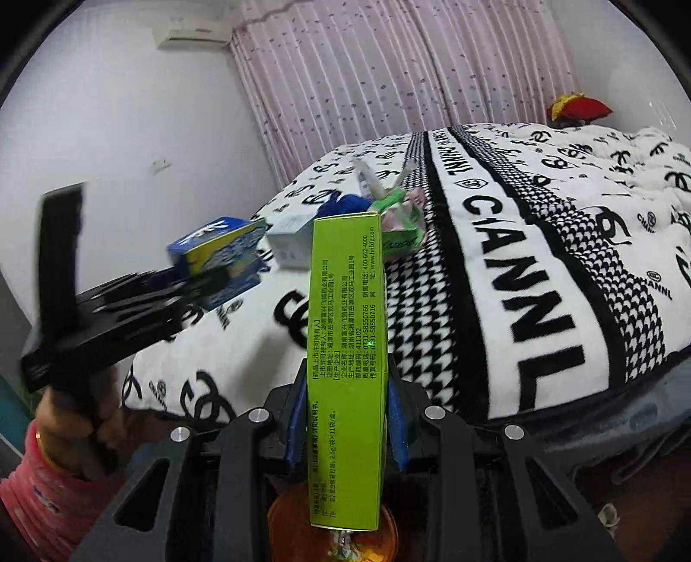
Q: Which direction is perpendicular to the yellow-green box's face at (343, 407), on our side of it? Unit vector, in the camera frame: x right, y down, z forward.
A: x=-0.18, y=-0.37, z=-0.91
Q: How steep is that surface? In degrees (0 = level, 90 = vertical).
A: 33 degrees.
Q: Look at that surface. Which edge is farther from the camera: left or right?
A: Left.
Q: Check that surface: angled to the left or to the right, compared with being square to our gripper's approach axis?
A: Left.
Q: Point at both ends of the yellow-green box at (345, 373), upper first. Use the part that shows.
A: (347, 212) and (343, 530)
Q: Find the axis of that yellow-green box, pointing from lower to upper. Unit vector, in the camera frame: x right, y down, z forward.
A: x=0.01, y=-0.93, z=0.37
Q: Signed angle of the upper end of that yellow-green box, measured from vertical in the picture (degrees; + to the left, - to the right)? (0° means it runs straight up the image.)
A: -1
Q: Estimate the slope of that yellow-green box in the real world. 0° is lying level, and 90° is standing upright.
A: 32 degrees.
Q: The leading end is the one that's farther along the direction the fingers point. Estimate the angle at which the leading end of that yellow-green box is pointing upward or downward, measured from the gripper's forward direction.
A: Up by 58 degrees.
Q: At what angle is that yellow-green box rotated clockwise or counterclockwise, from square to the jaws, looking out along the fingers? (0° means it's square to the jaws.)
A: CW by 1 degree.
